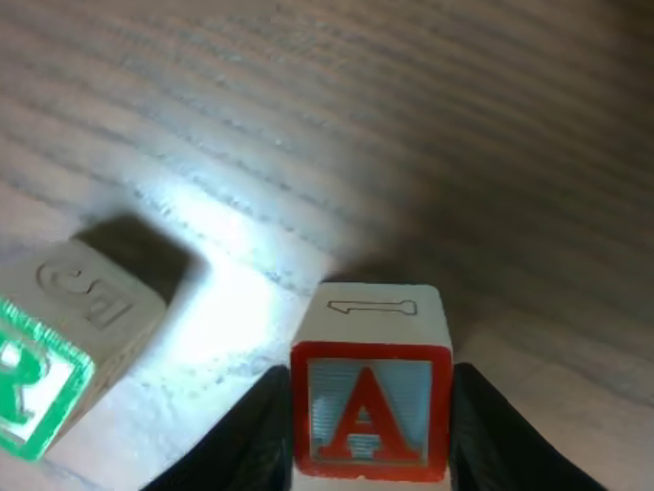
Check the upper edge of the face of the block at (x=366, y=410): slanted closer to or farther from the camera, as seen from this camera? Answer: closer
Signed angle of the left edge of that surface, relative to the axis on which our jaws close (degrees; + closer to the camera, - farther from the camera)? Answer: -2
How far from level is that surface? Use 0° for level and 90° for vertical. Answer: 7°
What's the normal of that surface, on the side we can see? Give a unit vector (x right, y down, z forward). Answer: [-0.13, 0.14, -0.98]
